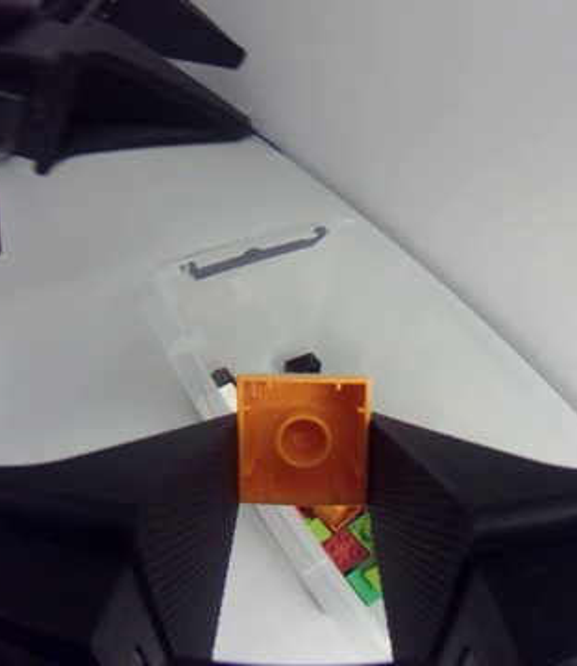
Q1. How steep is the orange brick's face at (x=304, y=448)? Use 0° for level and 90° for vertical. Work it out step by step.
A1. Normal (right, down, forward): [-0.06, -0.04, -1.00]
Up: [0.12, -0.66, -0.74]
Result: 41°

